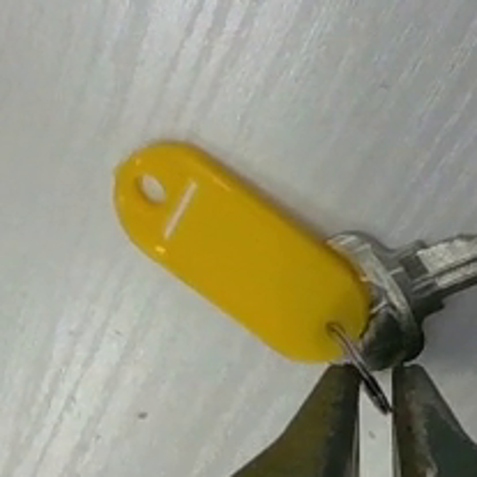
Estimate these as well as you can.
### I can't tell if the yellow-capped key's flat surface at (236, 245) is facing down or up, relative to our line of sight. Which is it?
down

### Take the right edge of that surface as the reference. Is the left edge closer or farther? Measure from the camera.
farther

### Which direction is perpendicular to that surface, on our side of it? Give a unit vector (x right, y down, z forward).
[-0.42, 0.38, -0.82]

